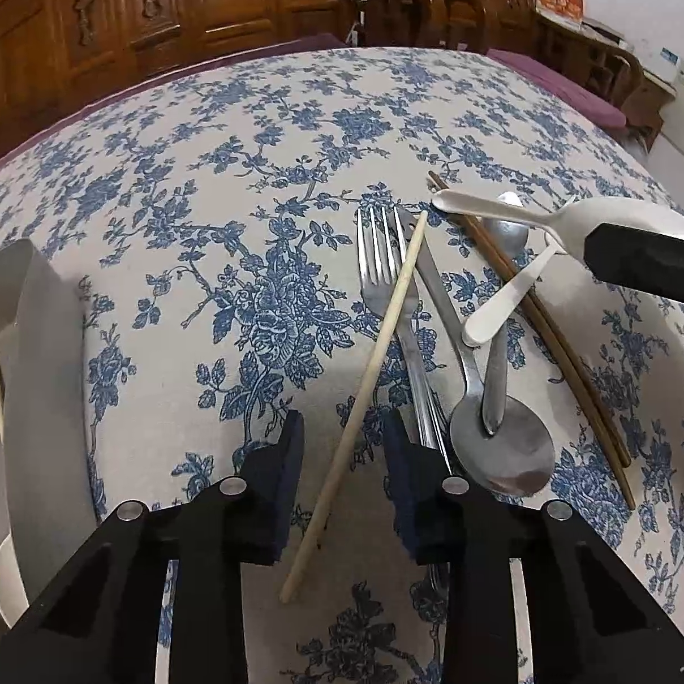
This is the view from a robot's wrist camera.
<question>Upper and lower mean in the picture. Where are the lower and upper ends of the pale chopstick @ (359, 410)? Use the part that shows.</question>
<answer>(284, 603) and (425, 211)</answer>
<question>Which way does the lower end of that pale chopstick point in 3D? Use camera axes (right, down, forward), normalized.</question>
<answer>(-0.34, 0.83, -0.45)</answer>
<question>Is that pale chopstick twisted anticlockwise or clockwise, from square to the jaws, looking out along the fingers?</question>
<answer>Clockwise.</answer>
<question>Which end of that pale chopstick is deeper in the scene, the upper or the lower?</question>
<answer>The upper end.</answer>
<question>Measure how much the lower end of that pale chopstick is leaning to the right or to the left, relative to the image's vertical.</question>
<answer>To the left by 20°.</answer>
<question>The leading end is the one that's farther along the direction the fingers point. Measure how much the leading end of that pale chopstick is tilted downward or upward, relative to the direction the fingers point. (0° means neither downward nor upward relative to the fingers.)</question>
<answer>Upward by 45°.</answer>
